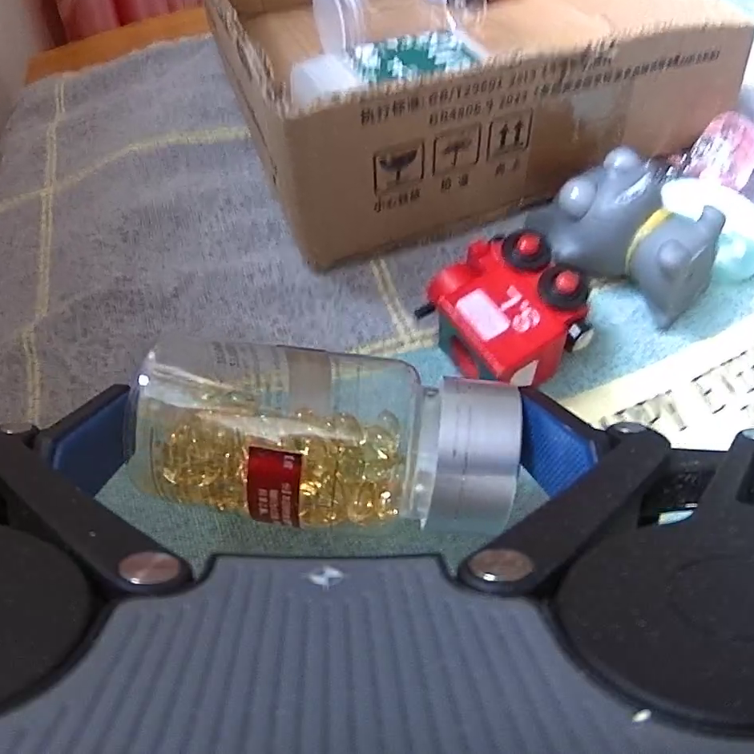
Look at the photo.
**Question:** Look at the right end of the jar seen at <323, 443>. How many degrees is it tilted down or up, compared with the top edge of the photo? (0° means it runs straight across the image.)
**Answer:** down by 9 degrees

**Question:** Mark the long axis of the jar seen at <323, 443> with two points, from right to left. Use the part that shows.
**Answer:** <518, 466> and <129, 406>

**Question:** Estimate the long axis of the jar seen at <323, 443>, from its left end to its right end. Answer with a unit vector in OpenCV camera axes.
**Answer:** [0.99, 0.14, 0.05]

